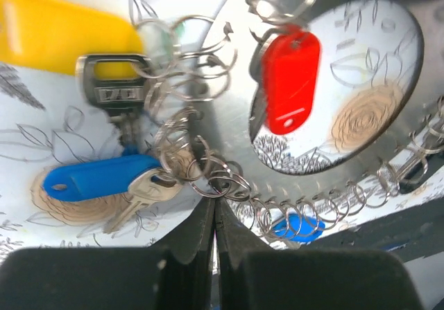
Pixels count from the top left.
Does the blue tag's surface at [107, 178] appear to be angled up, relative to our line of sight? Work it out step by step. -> Normal (right, down, forward): (0.33, 0.53, -0.78)
Result: no
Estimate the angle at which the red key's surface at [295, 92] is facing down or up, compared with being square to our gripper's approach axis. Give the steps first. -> Normal (right, down, forward): (0.31, 0.65, -0.69)
Fingers: (-0.01, -0.74, 0.68)
Result: 5 degrees up
